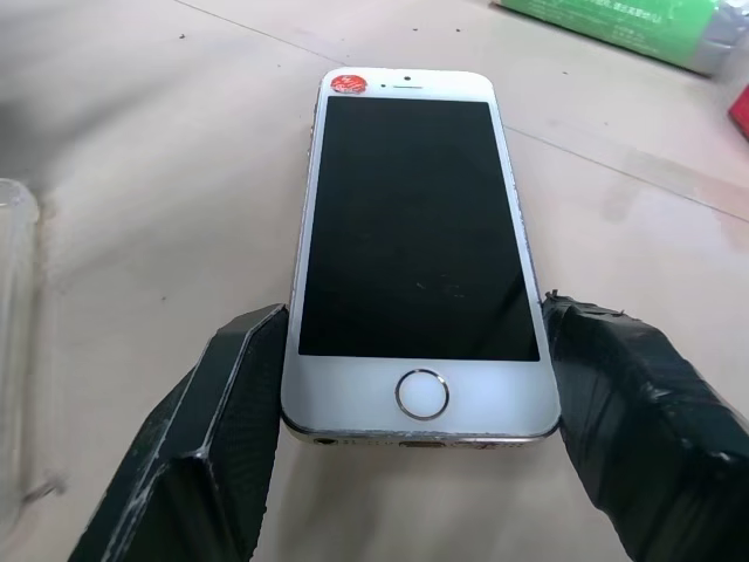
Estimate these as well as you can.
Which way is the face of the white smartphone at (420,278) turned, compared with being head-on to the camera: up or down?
Up

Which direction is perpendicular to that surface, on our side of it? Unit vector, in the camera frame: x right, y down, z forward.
x=0.05, y=-0.59, z=-0.81

